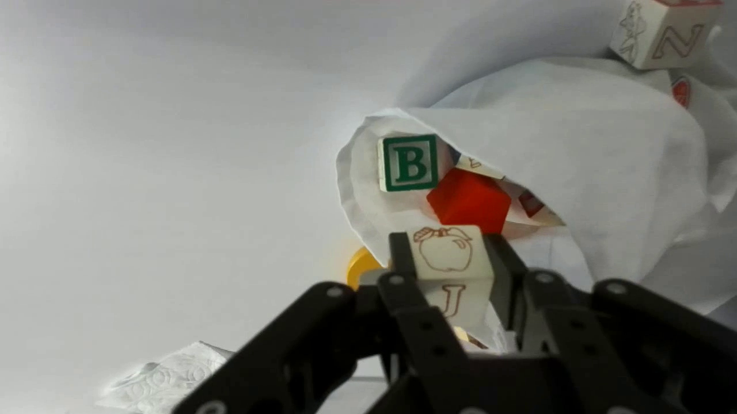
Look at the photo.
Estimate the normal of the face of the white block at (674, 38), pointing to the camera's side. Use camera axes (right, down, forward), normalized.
(0.09, 0.68, -0.73)

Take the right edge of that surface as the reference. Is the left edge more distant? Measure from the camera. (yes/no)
No

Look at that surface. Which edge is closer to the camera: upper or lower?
The upper edge

